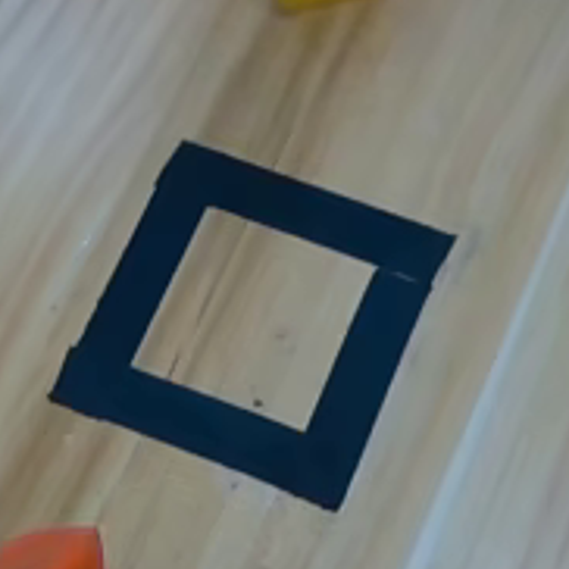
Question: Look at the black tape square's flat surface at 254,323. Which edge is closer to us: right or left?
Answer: Right

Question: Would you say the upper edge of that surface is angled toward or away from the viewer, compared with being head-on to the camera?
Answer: Away

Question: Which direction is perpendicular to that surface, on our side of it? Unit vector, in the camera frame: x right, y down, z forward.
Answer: x=-0.14, y=-0.43, z=-0.89

